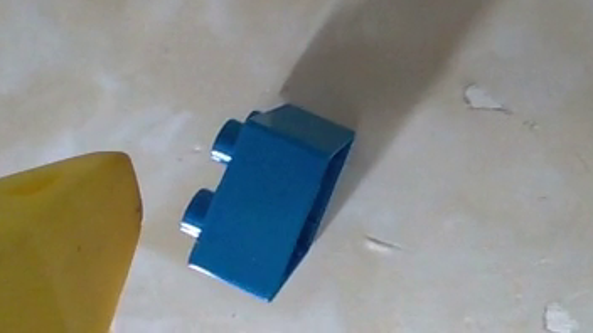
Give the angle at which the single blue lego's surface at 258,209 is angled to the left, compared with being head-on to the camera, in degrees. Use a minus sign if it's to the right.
17

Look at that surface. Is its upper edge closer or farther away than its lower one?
closer

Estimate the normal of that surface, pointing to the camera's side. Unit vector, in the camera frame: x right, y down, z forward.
x=-0.23, y=0.18, z=-0.95

